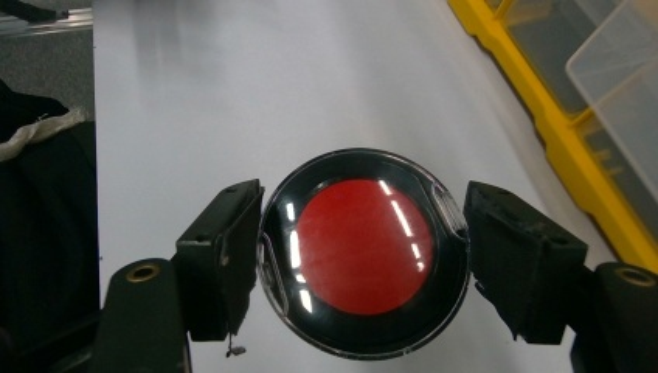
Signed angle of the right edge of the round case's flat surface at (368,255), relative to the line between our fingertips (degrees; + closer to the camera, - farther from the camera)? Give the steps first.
Normal (right, down, forward): x=-0.02, y=-0.41, z=-0.91
Line between the fingertips: x=1.00, y=0.01, z=0.01
Result: 2
